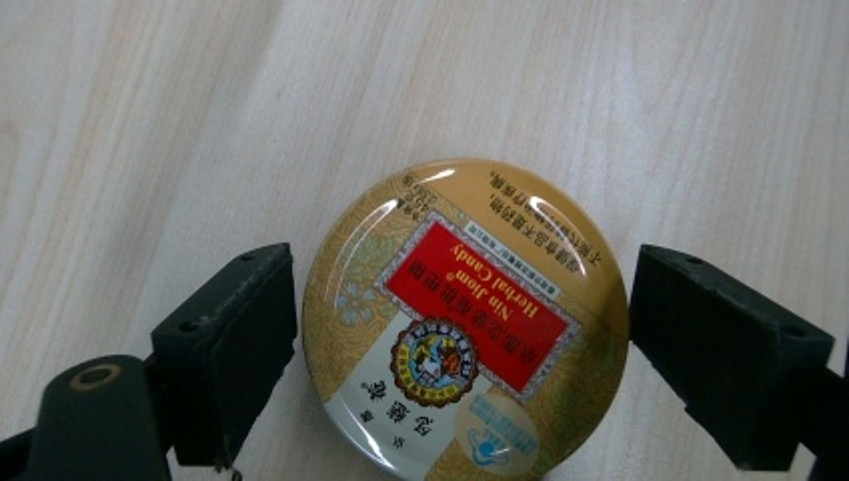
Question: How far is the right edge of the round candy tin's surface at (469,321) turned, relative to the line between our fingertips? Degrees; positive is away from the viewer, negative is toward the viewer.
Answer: 2

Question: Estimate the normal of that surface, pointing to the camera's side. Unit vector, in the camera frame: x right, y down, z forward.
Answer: [0.03, -0.11, -0.99]

